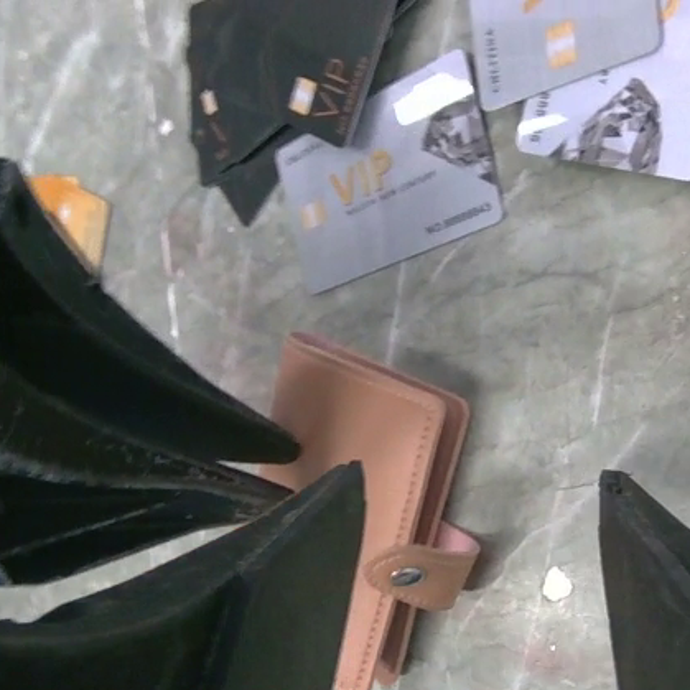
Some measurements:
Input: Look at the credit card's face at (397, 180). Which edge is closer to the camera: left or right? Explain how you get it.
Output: Normal (right, down, forward): (-0.69, 0.06, -0.72)
Result: right
